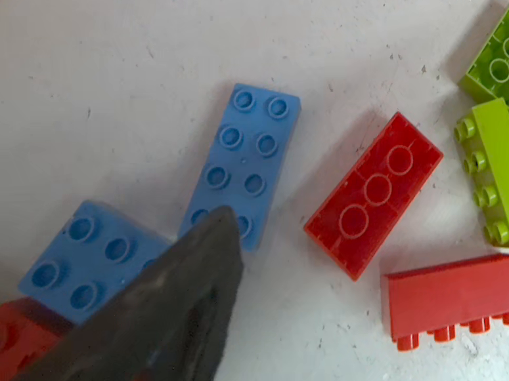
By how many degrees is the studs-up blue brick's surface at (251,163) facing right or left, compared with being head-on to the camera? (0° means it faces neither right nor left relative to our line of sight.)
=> 8° left
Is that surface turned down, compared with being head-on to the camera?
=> no
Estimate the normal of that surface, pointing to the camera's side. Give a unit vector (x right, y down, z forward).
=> [-0.13, -0.10, -0.99]
